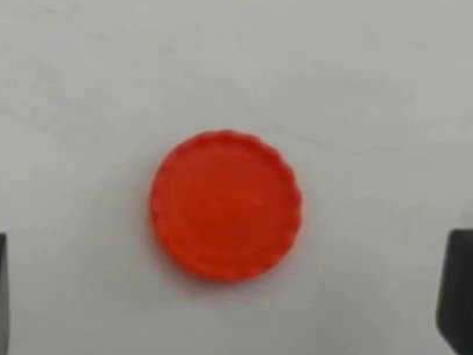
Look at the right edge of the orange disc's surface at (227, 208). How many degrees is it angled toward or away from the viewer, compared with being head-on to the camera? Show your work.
Normal (right, down, forward): x=0.20, y=-0.21, z=-0.96
Result: away by 11 degrees
